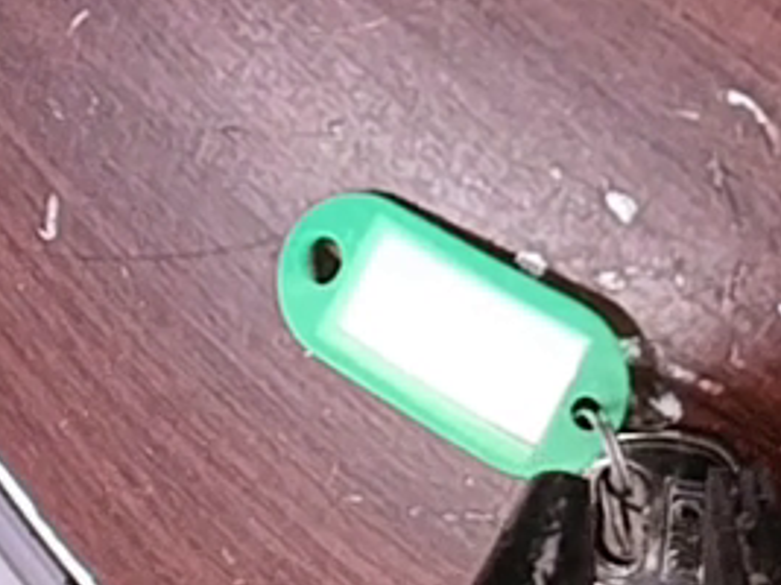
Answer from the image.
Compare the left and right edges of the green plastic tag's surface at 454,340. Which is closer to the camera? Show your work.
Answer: Normal (right, down, forward): (-0.51, 0.14, -0.85)
Result: Right.
